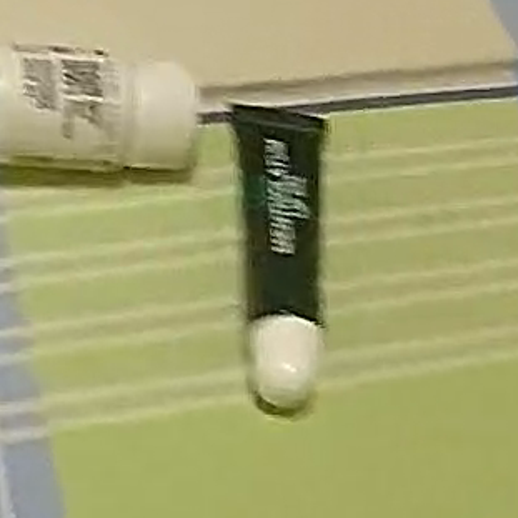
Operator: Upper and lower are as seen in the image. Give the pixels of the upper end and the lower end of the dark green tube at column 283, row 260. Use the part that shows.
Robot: column 278, row 105 and column 285, row 415
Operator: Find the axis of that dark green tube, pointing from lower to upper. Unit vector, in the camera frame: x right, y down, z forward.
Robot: (-0.01, -0.77, 0.64)
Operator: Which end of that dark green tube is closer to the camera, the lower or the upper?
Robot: lower
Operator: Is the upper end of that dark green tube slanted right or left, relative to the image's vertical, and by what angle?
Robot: left by 1°
